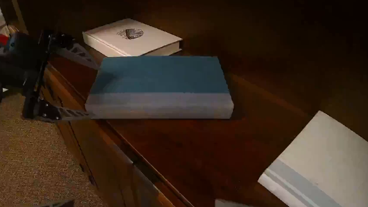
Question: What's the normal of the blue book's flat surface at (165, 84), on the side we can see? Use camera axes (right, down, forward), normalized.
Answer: (0.08, -0.74, -0.67)

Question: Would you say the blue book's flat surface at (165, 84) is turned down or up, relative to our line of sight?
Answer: Up.

